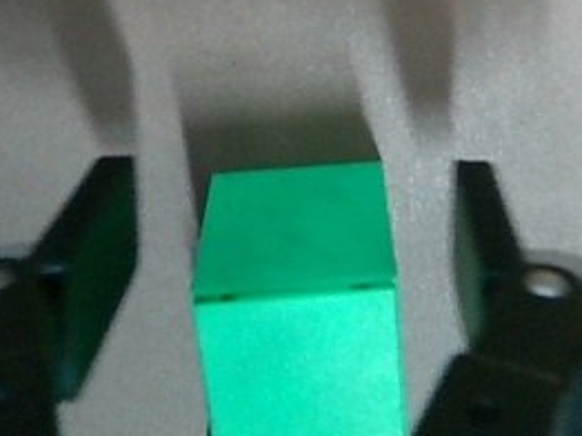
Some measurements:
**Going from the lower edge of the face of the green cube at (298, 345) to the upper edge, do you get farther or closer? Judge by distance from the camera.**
closer

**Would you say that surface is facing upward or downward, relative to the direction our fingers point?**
downward

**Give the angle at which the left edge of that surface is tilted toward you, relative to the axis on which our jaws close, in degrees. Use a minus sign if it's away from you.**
1

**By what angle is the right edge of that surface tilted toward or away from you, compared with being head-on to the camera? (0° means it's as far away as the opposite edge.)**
toward me by 2 degrees

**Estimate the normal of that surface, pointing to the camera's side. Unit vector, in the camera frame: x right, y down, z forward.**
[-0.04, 0.56, -0.83]

